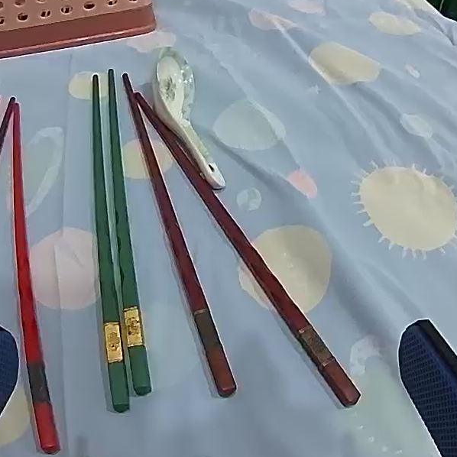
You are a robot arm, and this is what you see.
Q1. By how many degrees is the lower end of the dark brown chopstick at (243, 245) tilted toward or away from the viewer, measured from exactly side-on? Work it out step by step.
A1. Ends: lower (354, 404); upper (132, 85)
Axis, upper to lower (right, down, forward): (0.47, 0.68, -0.56)
Result: Toward by 37 degrees.

